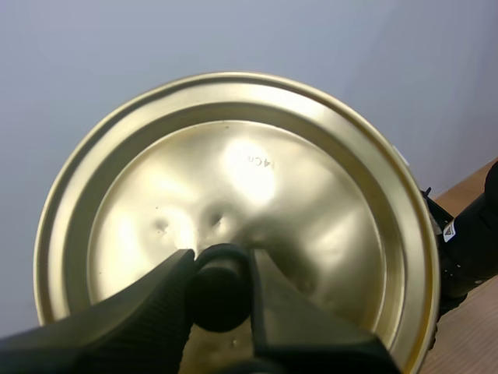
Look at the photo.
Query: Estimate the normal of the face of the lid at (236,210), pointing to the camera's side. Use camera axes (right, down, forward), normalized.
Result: (-0.09, -0.03, -1.00)
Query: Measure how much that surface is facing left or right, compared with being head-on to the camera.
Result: 7 deg left
